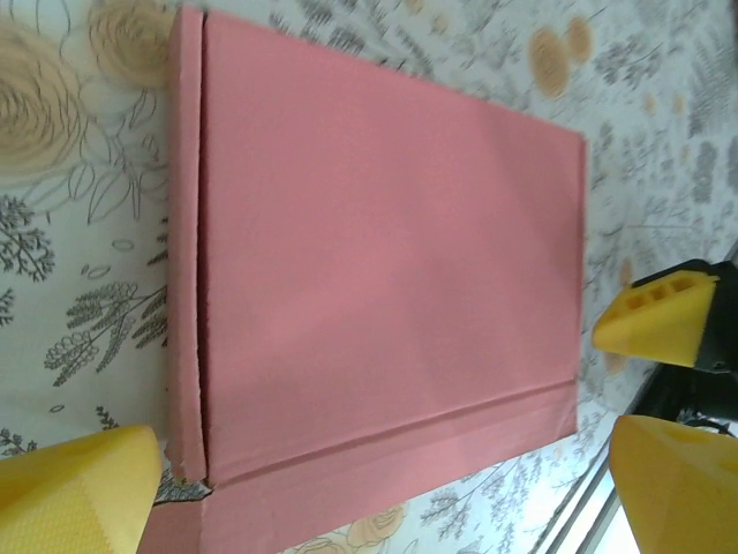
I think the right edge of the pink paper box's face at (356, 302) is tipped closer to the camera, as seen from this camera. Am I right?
no

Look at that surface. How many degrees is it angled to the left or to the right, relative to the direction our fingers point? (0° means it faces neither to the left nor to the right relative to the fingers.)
41° right

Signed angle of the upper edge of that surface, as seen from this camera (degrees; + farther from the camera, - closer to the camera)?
-4

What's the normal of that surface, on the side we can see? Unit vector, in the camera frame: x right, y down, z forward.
(0.60, 0.02, -0.80)

